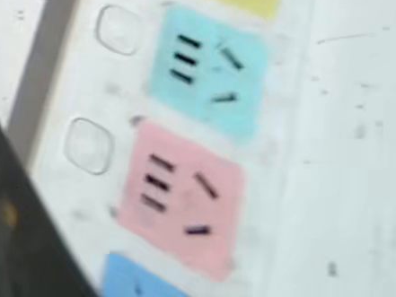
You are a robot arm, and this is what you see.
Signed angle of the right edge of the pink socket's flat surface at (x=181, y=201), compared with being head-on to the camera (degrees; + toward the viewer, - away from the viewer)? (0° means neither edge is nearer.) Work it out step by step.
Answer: Normal (right, down, forward): x=0.11, y=-0.02, z=-0.99
Result: -5
